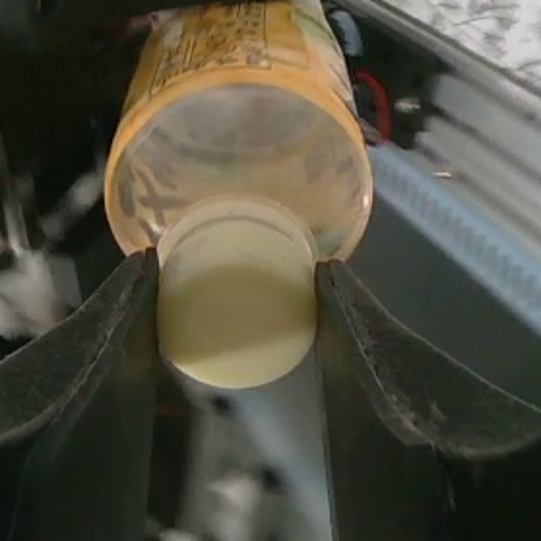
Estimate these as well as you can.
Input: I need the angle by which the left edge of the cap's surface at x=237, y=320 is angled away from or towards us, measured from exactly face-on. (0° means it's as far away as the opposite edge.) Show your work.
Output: Normal (right, down, forward): [0.05, 0.52, -0.85]
Result: towards by 1 deg
